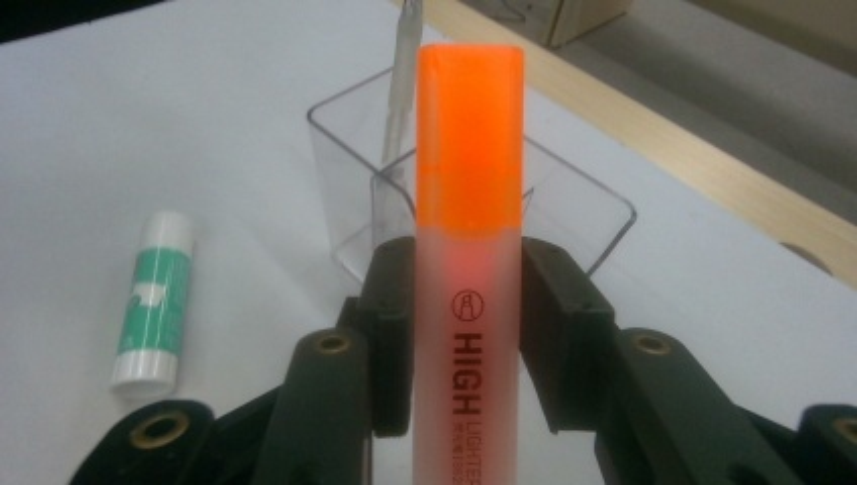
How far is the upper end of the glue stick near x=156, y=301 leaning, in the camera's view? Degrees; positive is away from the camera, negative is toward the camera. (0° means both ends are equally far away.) 30
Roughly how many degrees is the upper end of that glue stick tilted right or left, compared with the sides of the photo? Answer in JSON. {"direction": "right", "degrees": 8}
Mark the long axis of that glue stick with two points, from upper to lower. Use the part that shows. x=168, y=212 and x=143, y=397
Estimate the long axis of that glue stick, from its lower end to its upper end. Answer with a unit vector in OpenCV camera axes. (-0.22, -0.81, 0.55)
